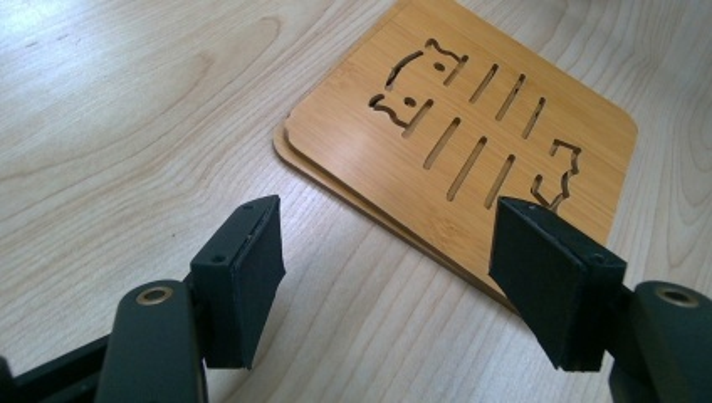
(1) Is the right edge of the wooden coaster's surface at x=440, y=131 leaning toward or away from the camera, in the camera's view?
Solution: away
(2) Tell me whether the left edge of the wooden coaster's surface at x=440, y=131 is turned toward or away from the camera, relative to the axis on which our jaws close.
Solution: toward
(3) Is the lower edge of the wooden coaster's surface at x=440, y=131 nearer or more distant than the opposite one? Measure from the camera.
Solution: nearer
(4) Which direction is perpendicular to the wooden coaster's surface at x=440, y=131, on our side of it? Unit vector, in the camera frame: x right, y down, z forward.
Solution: x=0.22, y=-0.43, z=-0.88
